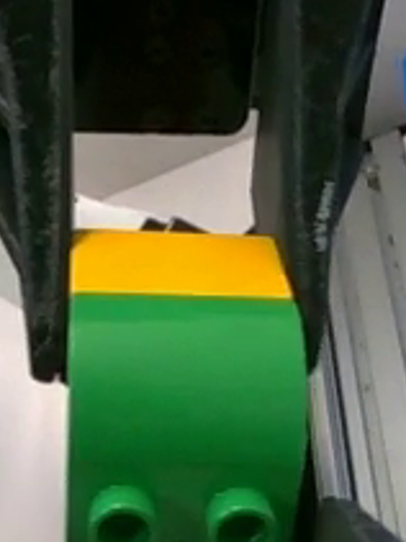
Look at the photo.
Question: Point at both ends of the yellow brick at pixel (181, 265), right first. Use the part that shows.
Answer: (290, 271) and (72, 259)

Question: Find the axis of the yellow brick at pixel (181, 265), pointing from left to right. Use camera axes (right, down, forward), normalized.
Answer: x=1.00, y=0.06, z=0.06

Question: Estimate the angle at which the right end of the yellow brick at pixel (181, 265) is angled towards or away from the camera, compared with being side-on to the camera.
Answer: 2 degrees away

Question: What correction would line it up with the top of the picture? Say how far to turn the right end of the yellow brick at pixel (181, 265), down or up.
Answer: turn it 3 degrees up

